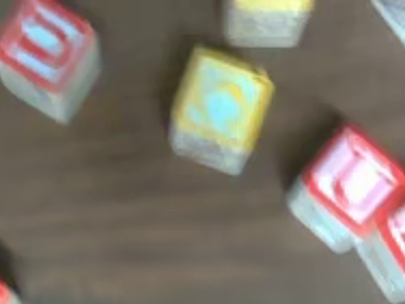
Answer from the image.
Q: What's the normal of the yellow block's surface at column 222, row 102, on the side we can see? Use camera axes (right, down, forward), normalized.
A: x=0.09, y=-0.28, z=-0.96
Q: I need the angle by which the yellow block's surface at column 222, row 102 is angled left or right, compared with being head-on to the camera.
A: 7 deg right.
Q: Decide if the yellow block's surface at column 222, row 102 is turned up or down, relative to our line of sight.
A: Up.
